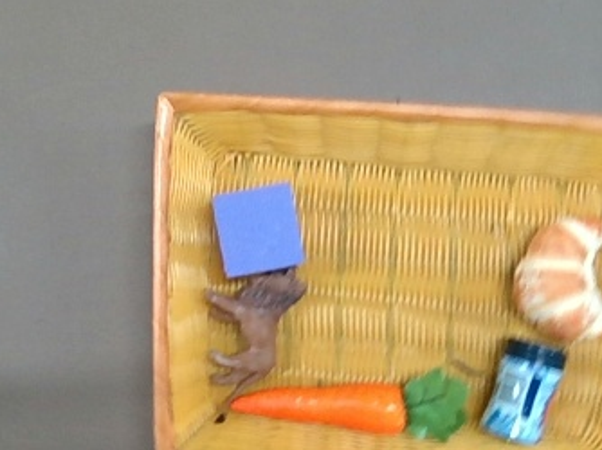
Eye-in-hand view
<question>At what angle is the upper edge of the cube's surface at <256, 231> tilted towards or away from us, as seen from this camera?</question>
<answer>1° away</answer>
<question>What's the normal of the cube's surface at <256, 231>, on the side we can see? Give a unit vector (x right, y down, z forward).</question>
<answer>[0.01, -0.03, -1.00]</answer>
